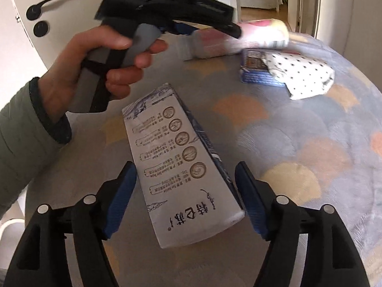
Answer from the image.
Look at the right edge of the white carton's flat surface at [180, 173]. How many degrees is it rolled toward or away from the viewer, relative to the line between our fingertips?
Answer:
24° toward the viewer.
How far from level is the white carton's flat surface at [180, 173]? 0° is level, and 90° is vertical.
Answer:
12°.
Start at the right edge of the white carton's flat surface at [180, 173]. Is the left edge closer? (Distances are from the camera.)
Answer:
No.
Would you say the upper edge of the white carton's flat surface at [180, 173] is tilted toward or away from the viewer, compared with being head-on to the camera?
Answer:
Away from the viewer.
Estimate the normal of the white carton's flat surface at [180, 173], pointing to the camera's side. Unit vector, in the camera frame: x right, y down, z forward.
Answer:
(-0.38, -0.44, -0.82)
